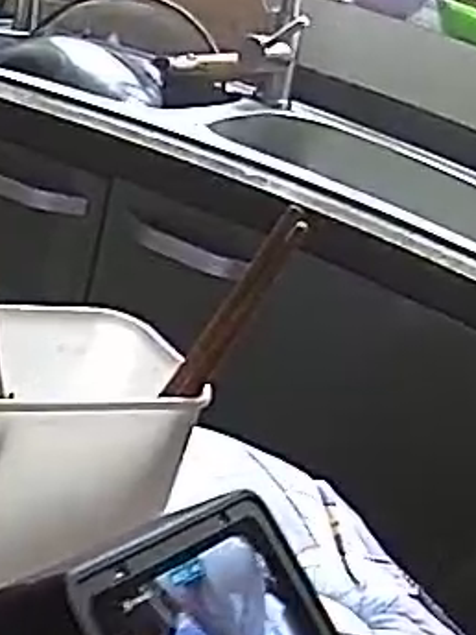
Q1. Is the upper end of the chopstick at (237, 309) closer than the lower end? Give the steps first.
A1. Ends: upper (301, 212); lower (170, 405)
Axis, lower to upper (right, down, forward): x=0.57, y=-0.79, z=-0.23
Result: Yes.

